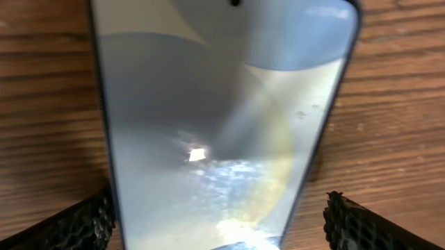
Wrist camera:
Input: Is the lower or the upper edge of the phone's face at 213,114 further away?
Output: The lower edge.
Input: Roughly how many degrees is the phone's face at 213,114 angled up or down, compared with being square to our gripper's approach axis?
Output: Down by 2 degrees.
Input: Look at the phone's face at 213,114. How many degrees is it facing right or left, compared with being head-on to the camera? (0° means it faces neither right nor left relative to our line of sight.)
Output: Right by 6 degrees.
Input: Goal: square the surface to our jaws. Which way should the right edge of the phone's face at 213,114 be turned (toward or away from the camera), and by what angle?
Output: Turn it toward the camera by 8 degrees.
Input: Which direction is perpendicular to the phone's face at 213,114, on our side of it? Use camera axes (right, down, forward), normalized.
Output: x=0.13, y=0.47, z=-0.88
